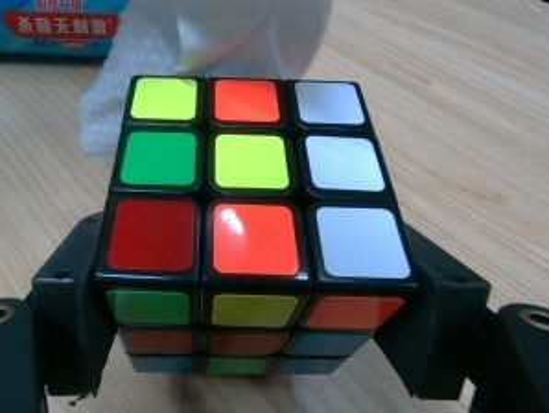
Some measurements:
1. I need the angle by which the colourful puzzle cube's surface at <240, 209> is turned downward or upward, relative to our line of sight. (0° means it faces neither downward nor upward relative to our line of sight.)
33° up
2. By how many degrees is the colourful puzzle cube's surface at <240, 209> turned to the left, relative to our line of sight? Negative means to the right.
-7
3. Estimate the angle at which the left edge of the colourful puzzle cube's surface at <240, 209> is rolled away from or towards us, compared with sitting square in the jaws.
0°
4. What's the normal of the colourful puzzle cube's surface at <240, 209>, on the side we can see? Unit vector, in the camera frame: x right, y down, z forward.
(0.17, -0.55, -0.82)
